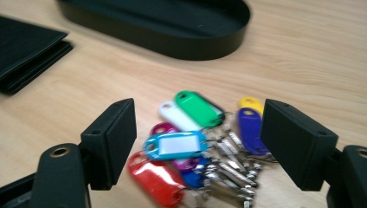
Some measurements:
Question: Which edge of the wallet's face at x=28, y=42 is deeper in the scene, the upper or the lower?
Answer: upper

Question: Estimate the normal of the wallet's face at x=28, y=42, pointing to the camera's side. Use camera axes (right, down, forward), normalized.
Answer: x=0.03, y=-0.62, z=-0.78

